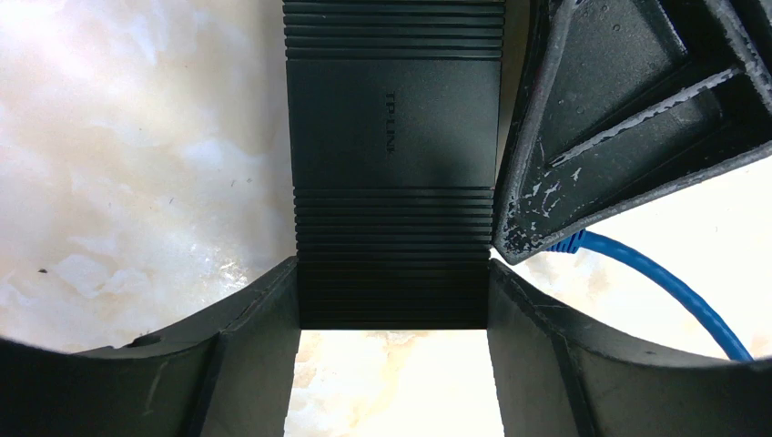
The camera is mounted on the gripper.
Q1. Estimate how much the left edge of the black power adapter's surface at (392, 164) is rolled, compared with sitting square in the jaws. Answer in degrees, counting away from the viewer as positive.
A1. -2

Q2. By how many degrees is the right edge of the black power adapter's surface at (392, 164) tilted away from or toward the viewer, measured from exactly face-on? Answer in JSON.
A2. {"direction": "away", "degrees": 2}

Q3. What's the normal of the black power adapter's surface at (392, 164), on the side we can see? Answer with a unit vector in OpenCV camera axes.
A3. x=0.01, y=0.20, z=-0.98

